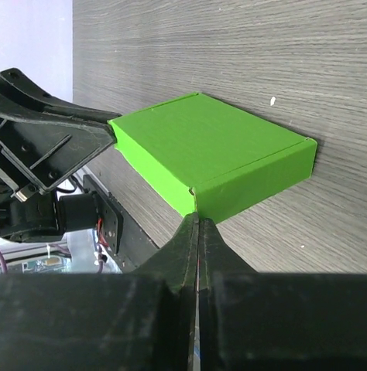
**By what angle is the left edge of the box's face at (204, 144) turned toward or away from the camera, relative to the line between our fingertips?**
Away from the camera by 5 deg

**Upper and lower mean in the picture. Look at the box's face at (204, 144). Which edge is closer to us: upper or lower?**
The lower edge

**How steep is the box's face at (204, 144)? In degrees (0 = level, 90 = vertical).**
71 deg

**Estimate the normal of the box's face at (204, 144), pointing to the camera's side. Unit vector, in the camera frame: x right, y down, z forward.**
x=-0.13, y=-0.82, z=-0.56

